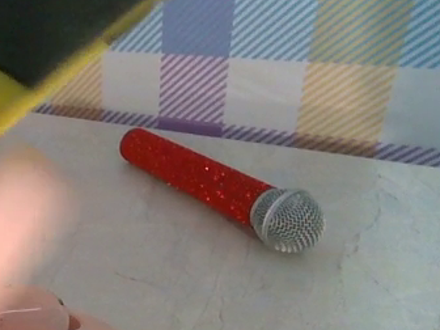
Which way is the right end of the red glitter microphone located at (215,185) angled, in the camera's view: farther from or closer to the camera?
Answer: Closer
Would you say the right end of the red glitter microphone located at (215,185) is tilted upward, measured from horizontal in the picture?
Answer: No
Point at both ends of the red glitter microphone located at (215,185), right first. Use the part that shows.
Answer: (318,239) and (123,137)
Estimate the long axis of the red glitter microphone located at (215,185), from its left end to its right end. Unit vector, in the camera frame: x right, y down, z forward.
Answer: x=0.67, y=0.34, z=-0.66
